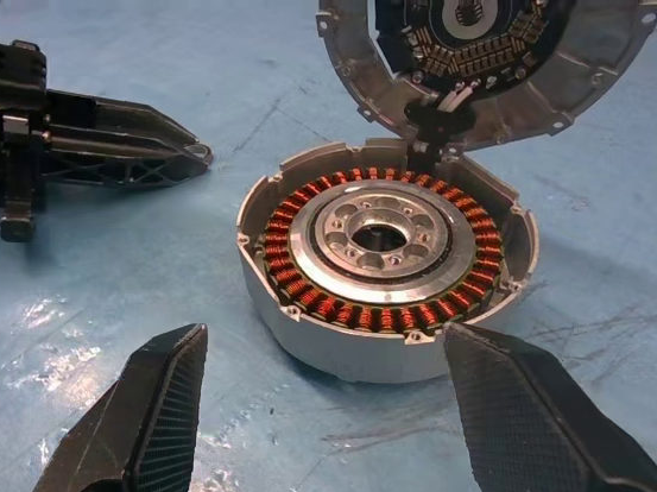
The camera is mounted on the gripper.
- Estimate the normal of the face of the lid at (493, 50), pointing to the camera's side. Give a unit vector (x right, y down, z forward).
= (-0.30, 0.66, -0.69)
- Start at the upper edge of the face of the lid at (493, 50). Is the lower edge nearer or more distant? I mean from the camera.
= more distant
